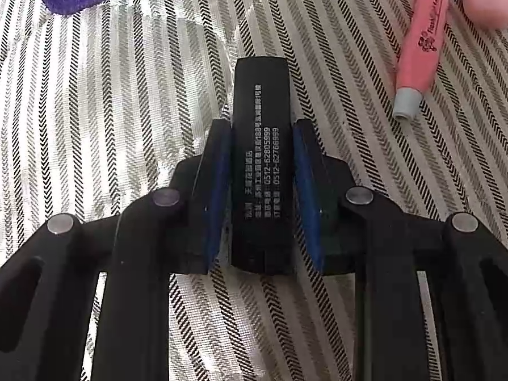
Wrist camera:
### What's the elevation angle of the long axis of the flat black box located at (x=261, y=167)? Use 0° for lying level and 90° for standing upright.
3 degrees

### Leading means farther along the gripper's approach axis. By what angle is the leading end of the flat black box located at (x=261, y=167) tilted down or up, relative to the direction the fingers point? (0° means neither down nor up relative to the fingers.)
up by 41 degrees

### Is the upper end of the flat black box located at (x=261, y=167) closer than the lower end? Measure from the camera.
no

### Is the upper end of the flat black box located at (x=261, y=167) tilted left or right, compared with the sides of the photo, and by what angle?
0 degrees

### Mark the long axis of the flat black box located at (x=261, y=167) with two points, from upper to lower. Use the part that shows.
(x=260, y=56) and (x=261, y=276)

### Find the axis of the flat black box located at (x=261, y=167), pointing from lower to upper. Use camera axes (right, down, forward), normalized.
(0.01, -0.99, 0.16)

